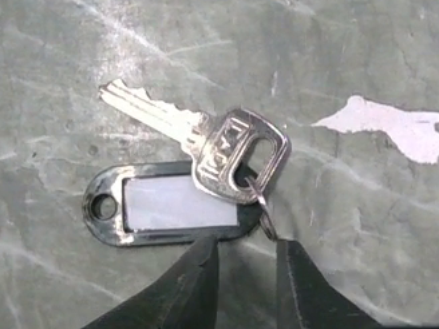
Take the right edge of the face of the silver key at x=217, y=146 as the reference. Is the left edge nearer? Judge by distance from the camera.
no
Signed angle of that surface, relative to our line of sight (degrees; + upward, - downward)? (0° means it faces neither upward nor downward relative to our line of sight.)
6
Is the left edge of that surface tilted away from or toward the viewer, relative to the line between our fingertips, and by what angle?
4° away
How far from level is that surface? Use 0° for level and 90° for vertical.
1°
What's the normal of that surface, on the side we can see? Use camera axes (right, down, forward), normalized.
x=-0.17, y=-0.07, z=-0.98
